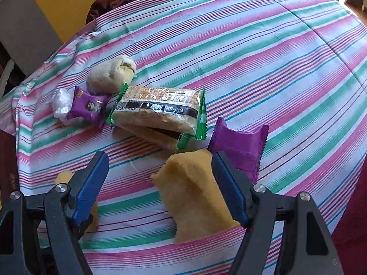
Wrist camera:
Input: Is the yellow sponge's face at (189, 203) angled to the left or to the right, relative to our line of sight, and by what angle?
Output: 32 deg left
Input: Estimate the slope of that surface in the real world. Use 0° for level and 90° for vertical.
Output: 29 deg
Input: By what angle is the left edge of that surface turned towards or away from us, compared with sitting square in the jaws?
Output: 41 deg away
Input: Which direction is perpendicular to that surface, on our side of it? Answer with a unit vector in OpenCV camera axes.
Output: [-0.54, 0.00, -0.84]
